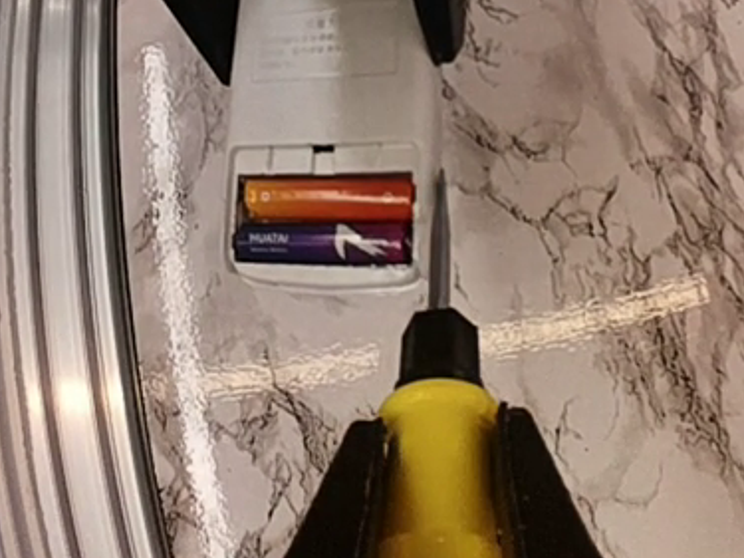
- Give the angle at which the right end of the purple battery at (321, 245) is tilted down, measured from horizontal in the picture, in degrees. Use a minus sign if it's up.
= 0
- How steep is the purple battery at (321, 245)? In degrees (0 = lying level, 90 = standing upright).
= 12 deg
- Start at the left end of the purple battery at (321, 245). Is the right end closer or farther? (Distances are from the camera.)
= closer
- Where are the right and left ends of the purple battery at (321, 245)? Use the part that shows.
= (409, 244) and (233, 244)
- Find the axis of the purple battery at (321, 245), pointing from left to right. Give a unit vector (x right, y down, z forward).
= x=0.97, y=-0.01, z=-0.24
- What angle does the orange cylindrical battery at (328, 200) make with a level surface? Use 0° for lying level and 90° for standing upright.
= 13 deg
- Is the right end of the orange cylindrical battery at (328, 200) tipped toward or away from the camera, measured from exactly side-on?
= toward the camera
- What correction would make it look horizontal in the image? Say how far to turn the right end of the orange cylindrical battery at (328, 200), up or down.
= turn it 1 deg up
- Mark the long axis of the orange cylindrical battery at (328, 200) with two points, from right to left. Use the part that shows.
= (413, 201) and (243, 197)
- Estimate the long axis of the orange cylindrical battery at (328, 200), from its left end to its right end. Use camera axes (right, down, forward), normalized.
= x=0.96, y=0.04, z=-0.26
